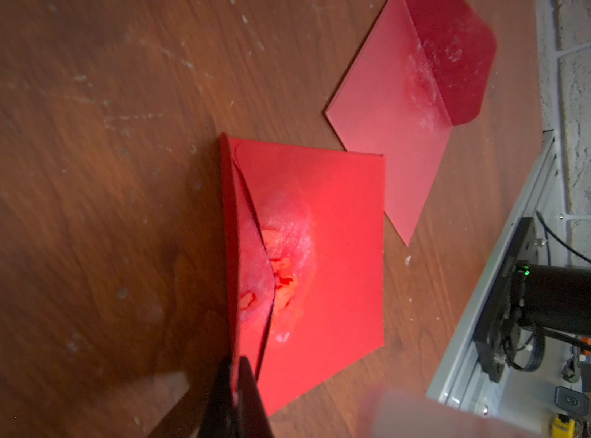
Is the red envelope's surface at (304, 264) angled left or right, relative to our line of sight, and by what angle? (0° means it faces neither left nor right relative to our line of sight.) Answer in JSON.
{"direction": "right", "degrees": 49}

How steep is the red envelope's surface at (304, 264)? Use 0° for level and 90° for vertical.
2 degrees.

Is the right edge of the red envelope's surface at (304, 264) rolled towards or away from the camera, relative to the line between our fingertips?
Away.

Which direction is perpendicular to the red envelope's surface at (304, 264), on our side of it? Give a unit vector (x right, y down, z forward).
x=0.73, y=0.03, z=-0.69

